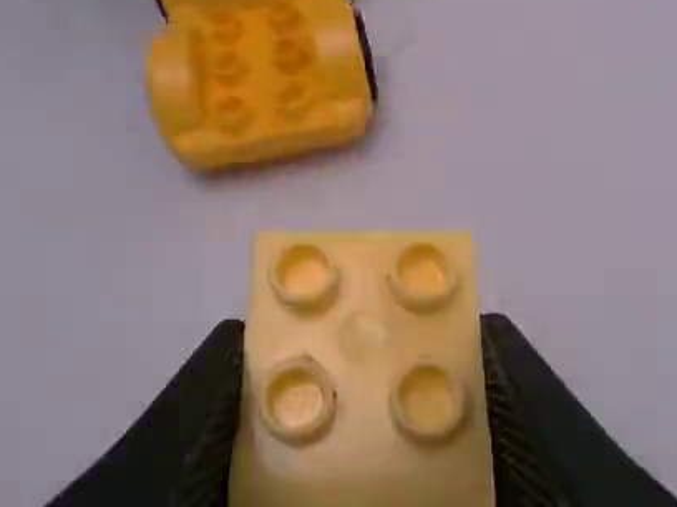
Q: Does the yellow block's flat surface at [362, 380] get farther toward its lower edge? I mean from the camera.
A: nope
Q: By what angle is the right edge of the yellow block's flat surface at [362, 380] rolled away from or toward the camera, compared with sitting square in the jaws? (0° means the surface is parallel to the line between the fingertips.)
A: away by 3 deg
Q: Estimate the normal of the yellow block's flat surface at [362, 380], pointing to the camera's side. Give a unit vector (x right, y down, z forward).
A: [-0.01, -0.37, -0.93]
